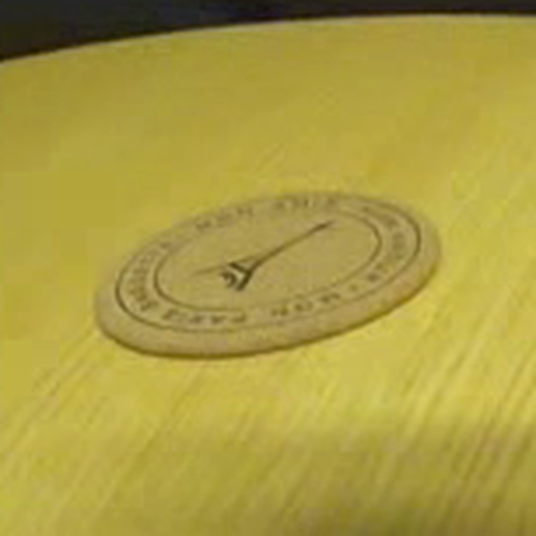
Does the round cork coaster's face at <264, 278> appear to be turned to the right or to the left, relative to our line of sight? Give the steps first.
Normal (right, down, forward): (-0.20, -0.84, -0.50)
Result: left
